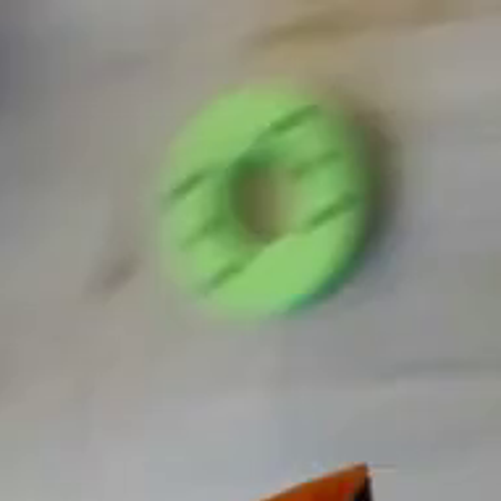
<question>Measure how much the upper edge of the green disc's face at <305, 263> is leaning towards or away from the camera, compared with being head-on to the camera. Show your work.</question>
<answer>Normal (right, down, forward): [-0.55, -0.05, -0.83]
Result: away from the camera by 3°</answer>
